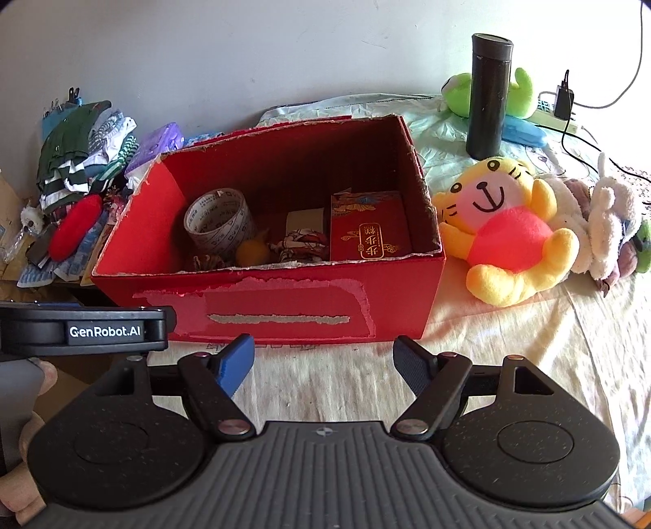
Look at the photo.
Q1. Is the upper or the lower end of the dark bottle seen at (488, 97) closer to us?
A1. the upper end

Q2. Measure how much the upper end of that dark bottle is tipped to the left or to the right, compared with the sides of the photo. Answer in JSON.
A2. {"direction": "right", "degrees": 5}

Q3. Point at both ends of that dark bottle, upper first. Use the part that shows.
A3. (491, 35) and (481, 160)

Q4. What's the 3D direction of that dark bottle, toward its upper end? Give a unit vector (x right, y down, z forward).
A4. x=-0.20, y=-0.59, z=-0.79

